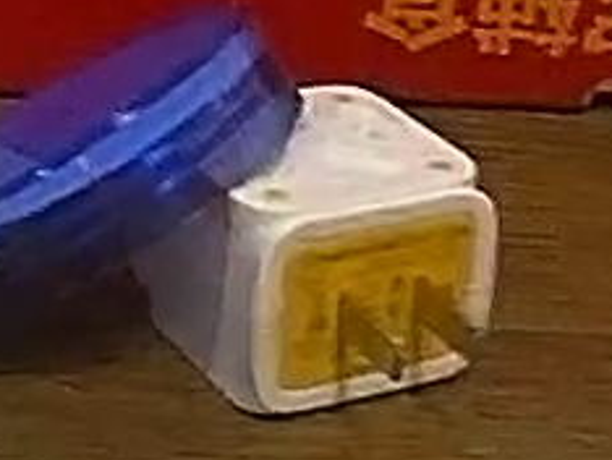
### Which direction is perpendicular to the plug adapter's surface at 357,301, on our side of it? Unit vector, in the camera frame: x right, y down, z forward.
x=0.49, y=0.39, z=-0.78

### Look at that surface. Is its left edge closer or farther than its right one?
Closer

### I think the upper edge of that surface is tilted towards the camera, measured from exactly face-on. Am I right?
Yes

